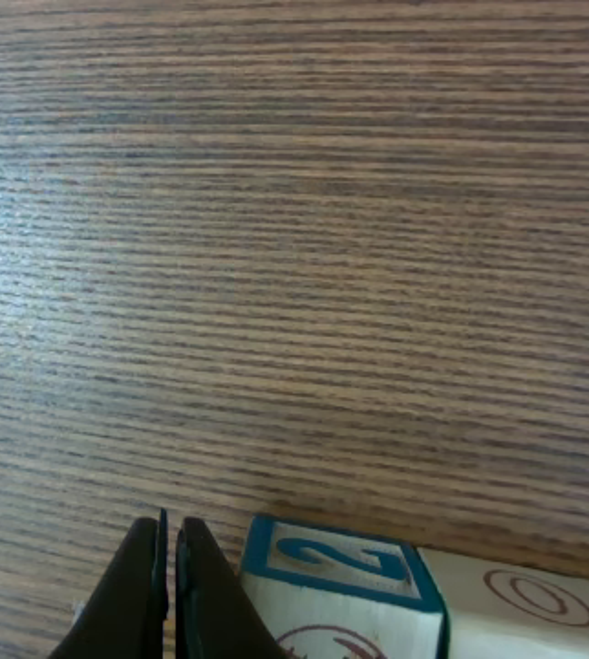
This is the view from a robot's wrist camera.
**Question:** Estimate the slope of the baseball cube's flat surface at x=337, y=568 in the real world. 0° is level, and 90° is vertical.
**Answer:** 90°

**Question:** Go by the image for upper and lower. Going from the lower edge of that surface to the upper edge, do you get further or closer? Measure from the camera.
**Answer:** further

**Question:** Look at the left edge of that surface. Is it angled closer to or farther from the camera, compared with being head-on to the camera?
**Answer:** closer

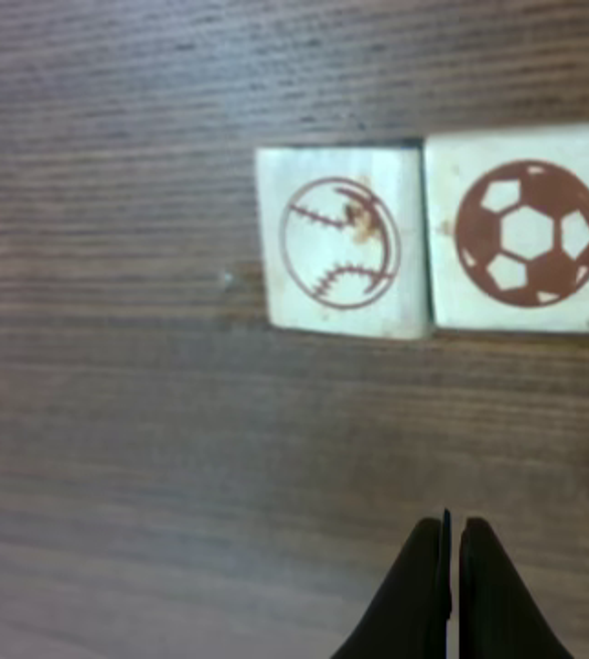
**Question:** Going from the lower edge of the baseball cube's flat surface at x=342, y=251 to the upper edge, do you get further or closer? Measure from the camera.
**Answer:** closer

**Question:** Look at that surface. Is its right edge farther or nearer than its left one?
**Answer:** nearer

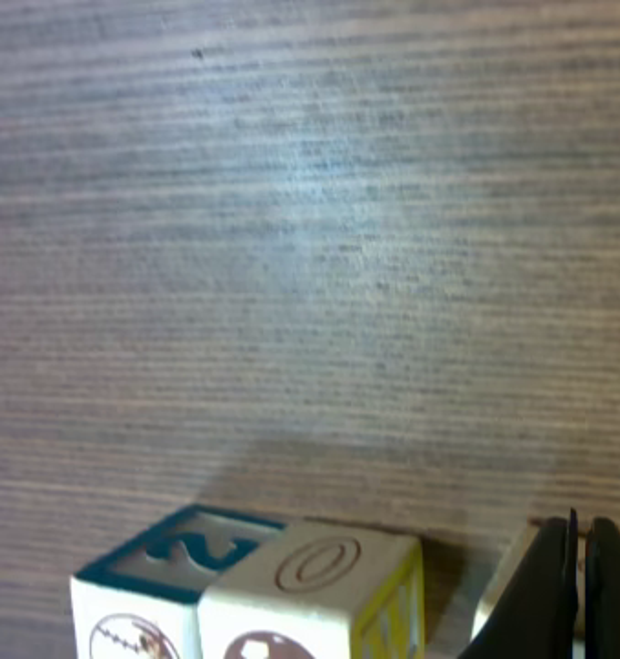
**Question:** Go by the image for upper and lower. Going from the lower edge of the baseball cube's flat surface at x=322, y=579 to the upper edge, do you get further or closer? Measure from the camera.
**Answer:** further

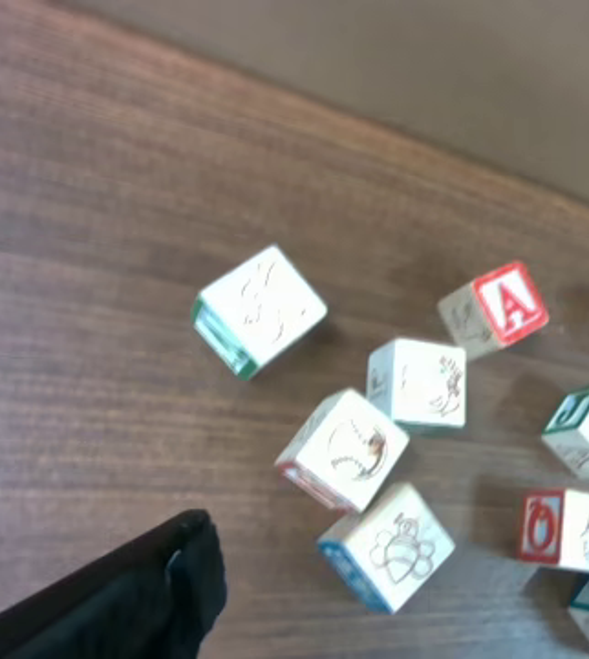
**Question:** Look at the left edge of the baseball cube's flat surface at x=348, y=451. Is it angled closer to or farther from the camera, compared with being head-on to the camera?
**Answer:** closer

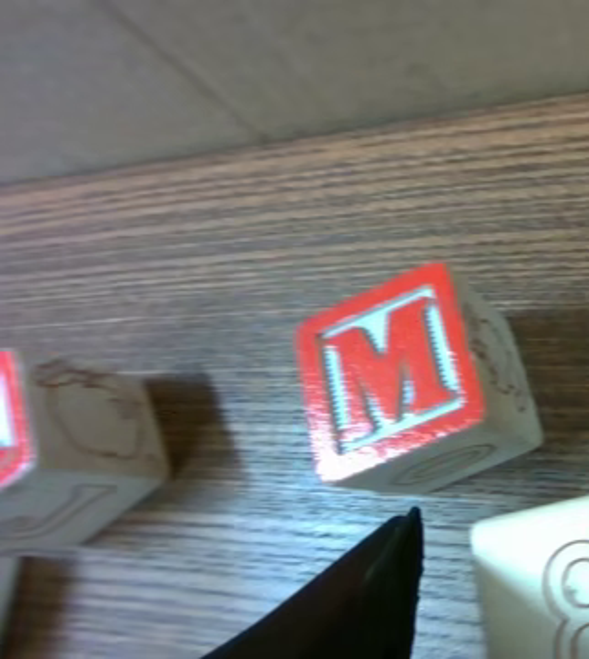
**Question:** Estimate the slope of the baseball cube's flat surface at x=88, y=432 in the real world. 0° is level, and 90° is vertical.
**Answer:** 89°

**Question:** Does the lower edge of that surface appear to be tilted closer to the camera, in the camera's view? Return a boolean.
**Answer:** true

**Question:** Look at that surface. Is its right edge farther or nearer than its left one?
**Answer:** farther

